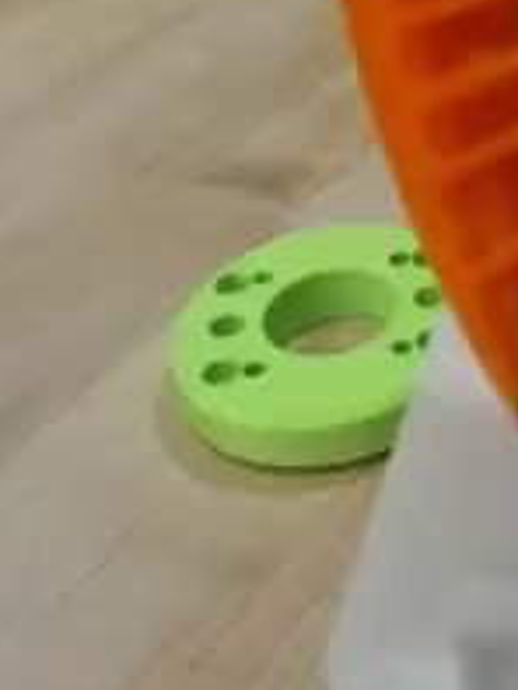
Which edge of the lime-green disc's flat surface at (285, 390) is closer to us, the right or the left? The right edge
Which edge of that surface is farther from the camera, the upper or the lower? The upper edge
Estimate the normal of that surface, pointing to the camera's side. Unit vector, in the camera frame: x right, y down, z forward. x=-0.20, y=-0.72, z=-0.67
